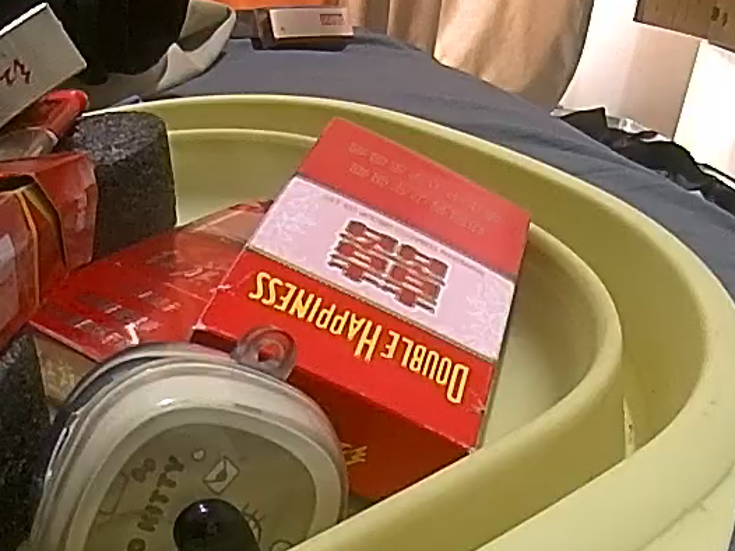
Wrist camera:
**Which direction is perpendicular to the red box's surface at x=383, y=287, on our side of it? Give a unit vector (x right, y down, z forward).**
x=0.42, y=-0.71, z=-0.56

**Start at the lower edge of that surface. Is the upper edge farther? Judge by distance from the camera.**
Yes.

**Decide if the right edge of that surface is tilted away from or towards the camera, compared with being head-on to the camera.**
Away.

